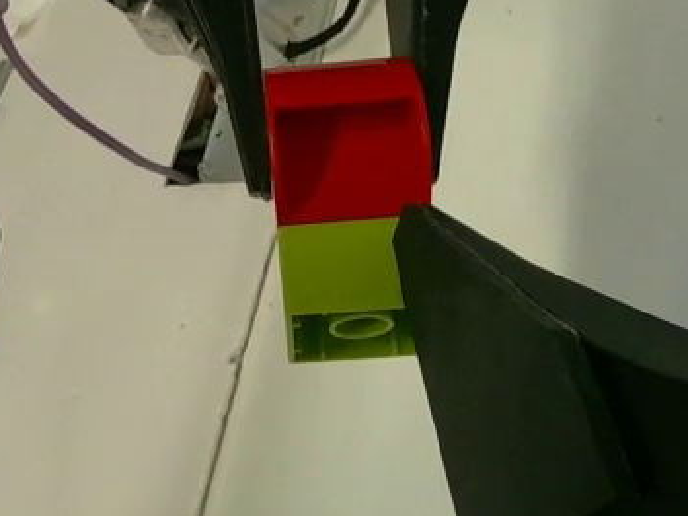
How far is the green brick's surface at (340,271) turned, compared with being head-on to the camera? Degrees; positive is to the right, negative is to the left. 0
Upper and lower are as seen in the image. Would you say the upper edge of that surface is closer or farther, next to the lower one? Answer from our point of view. farther
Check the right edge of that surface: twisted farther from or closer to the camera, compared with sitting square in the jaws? closer to the camera
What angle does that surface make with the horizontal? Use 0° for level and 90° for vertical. 33°
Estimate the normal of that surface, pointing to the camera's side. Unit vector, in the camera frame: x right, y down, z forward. [0.00, -0.35, -0.94]
